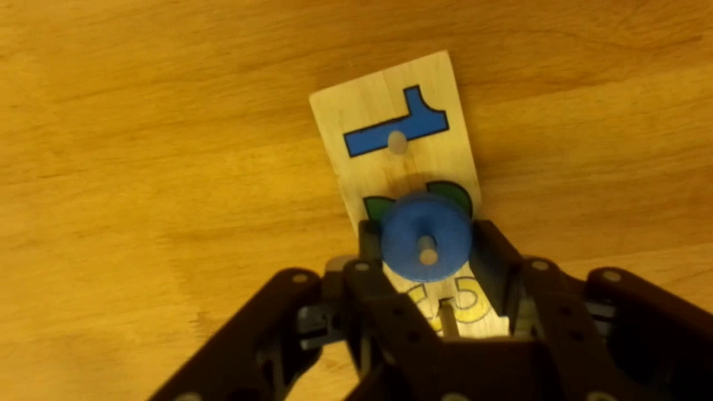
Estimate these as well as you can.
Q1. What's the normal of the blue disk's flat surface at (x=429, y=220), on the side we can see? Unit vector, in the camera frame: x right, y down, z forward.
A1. (-0.07, 0.23, -0.97)

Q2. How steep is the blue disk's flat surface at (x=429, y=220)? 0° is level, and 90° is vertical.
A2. 8 degrees

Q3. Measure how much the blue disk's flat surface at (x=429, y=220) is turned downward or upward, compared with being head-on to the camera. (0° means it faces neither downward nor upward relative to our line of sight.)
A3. 16 degrees down

